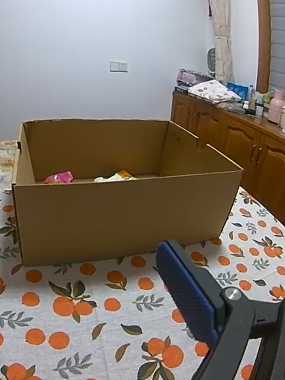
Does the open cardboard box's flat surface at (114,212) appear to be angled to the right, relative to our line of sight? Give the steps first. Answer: Normal (right, down, forward): [0.38, 0.55, -0.74]
Result: Yes
